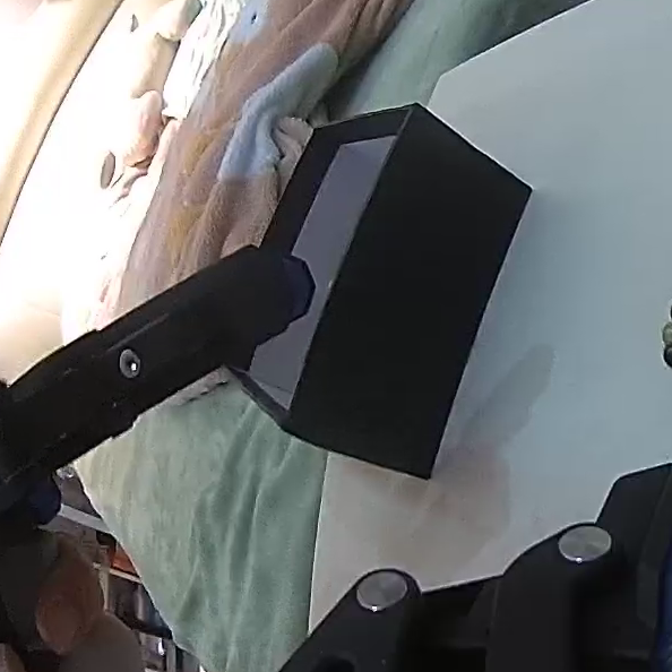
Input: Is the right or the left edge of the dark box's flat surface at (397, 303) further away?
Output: right
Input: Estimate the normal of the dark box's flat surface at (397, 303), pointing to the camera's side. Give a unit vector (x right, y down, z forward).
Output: (0.38, 0.16, -0.91)
